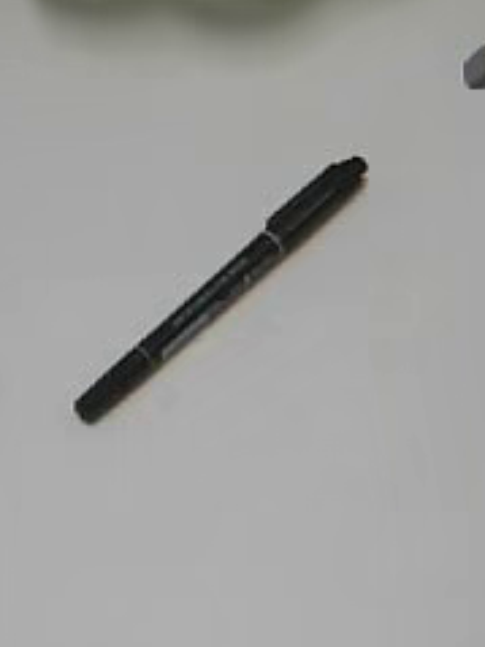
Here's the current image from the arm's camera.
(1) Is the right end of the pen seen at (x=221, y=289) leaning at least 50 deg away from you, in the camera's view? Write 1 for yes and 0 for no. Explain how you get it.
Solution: Ends: right (x=362, y=162); left (x=79, y=417)
Axis, left to right (right, down, forward): [0.66, -0.62, 0.42]
Result: 0
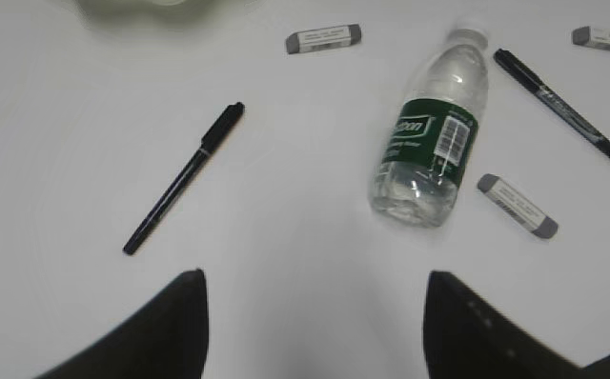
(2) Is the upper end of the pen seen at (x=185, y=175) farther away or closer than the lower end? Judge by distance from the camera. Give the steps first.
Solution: Ends: upper (x=241, y=102); lower (x=126, y=253)
Axis, lower to upper (right, down, forward): [0.53, -0.81, 0.25]
Result: farther away
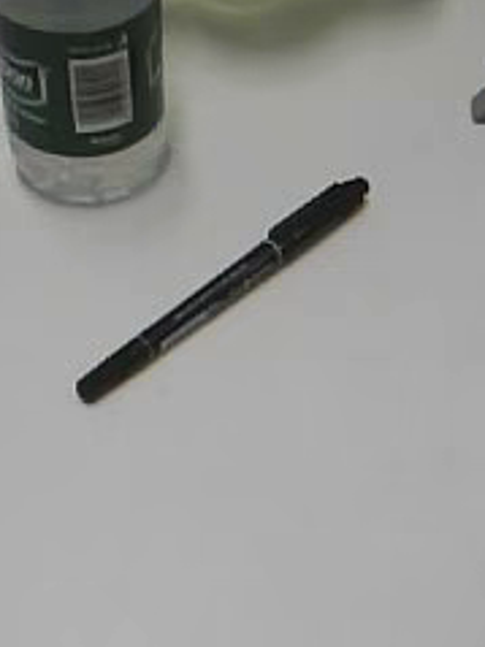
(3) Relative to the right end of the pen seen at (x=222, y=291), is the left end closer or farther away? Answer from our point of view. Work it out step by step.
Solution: Ends: left (x=80, y=397); right (x=366, y=182)
Axis, right to left (right, down, forward): [-0.70, 0.54, -0.46]
Result: closer
